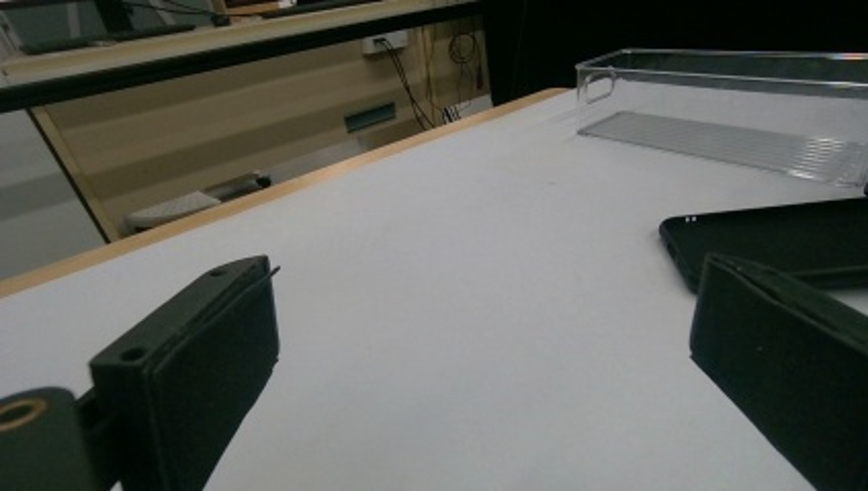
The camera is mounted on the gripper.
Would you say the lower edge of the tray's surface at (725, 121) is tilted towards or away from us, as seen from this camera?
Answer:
away from us
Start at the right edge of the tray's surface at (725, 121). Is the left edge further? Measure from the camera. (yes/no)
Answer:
yes
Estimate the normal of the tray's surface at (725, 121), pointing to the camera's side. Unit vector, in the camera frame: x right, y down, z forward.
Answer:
[-0.77, 0.39, -0.50]
